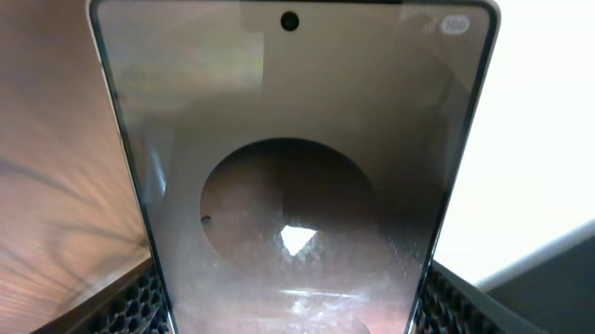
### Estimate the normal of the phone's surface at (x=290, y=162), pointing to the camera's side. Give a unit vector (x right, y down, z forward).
(-0.04, 0.40, -0.92)

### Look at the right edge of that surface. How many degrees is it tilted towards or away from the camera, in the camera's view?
Towards by 4°.

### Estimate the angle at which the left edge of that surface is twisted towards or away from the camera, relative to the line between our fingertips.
Away by 2°.

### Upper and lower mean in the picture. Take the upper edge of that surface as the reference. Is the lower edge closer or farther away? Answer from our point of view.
Farther away.

